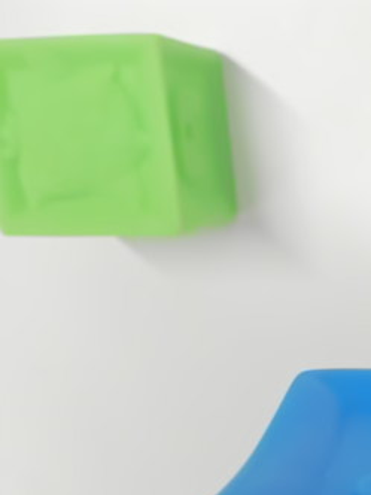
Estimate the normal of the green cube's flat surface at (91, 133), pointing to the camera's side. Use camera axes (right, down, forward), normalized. (-0.34, 0.16, -0.93)
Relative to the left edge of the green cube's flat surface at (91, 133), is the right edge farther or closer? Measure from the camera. closer
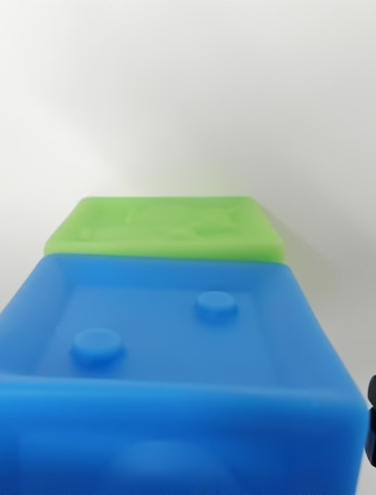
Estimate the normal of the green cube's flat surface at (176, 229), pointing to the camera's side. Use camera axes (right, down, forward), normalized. (0.03, -0.95, -0.31)
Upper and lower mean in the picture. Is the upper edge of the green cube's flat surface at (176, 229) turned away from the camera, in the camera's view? yes
